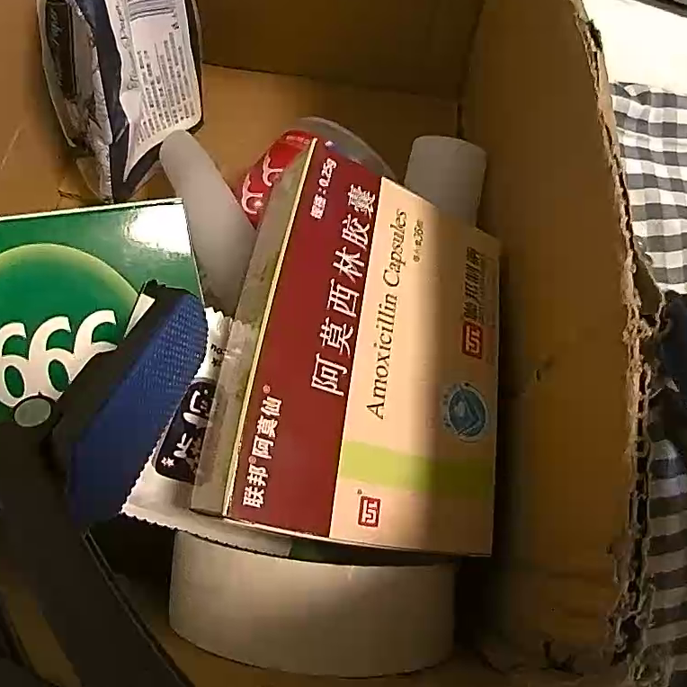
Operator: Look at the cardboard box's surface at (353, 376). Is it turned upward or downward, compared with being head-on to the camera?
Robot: upward
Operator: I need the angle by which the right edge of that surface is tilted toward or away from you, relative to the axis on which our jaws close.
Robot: away from me by 35°
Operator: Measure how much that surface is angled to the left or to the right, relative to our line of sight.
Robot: to the right by 29°
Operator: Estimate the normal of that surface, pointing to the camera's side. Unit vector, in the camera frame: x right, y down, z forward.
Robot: [0.46, -0.26, -0.85]
